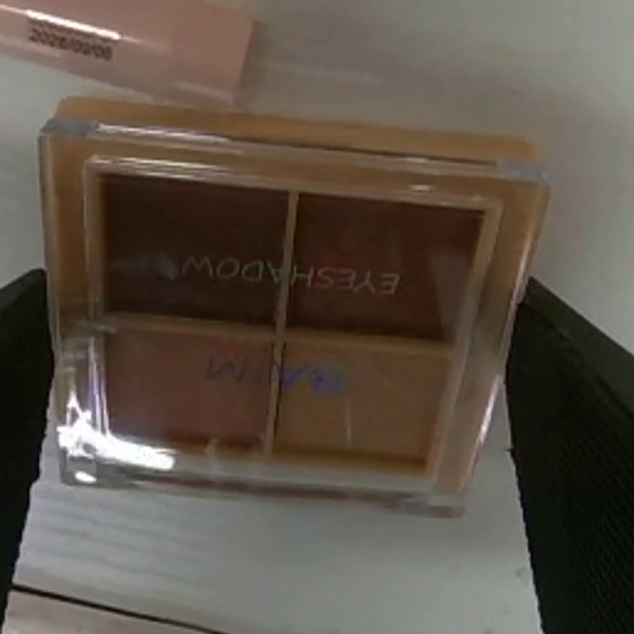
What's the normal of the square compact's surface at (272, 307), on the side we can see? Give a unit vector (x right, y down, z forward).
[-0.02, 0.64, -0.77]

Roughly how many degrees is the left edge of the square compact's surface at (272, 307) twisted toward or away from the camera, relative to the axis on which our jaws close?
away from the camera by 1 deg

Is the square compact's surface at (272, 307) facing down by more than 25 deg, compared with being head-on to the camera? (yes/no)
yes

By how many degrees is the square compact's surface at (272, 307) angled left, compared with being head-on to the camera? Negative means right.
5

